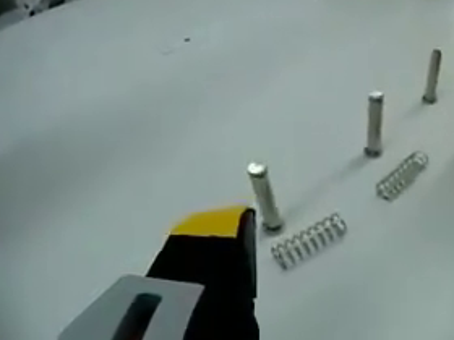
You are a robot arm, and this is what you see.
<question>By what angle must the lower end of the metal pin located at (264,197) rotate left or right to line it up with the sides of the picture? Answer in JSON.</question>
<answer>{"turn": "left", "degrees": 16}</answer>
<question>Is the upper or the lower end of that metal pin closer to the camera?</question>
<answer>upper</answer>
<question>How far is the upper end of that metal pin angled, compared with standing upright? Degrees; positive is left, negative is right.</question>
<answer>-1</answer>
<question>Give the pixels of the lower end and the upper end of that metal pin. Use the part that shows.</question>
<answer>(275,232) and (255,162)</answer>
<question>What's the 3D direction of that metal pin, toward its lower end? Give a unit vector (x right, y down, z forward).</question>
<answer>(0.21, 0.70, 0.68)</answer>
